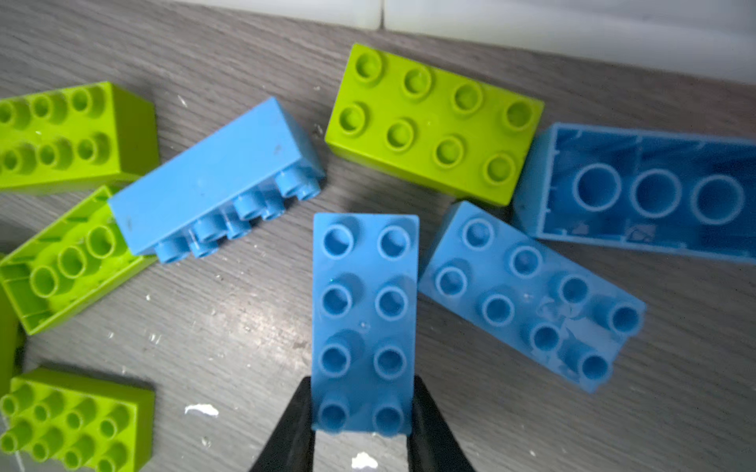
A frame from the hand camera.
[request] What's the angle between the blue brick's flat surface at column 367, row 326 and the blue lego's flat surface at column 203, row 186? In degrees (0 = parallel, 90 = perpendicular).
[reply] 6°
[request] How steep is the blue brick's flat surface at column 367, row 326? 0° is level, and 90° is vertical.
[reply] 7°
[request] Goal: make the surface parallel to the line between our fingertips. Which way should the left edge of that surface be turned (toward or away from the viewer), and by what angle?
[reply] turn it 2° toward the viewer
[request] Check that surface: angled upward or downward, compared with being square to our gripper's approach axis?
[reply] upward
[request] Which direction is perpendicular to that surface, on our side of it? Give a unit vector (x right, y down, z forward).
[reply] (0.04, -0.04, -1.00)
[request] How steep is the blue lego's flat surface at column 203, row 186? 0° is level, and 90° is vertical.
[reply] 2°
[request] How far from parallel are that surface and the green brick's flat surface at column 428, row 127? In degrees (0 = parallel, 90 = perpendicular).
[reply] 2°
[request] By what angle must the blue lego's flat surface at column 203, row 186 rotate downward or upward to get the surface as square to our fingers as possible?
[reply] turn it 23° downward
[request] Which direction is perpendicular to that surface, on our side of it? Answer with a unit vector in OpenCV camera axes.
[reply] (-0.02, 0.06, -1.00)
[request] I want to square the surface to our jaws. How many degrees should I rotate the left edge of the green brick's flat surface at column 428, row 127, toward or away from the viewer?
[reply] turn it 7° toward the viewer
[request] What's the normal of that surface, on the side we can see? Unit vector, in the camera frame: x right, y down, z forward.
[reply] (-0.05, 0.05, -1.00)
